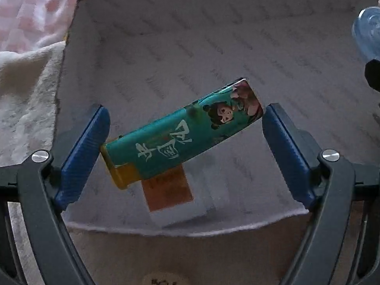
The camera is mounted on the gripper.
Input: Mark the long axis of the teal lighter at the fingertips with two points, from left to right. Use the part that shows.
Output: (109,171) and (254,93)
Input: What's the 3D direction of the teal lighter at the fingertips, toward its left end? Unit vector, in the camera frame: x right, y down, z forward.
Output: (-0.87, 0.49, -0.09)
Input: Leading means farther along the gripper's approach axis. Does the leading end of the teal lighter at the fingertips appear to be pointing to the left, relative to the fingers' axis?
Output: No.
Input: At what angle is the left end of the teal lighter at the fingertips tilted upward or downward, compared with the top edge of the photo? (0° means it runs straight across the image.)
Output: 28° downward.
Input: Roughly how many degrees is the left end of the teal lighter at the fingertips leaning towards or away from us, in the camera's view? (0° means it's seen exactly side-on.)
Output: 5° towards us.
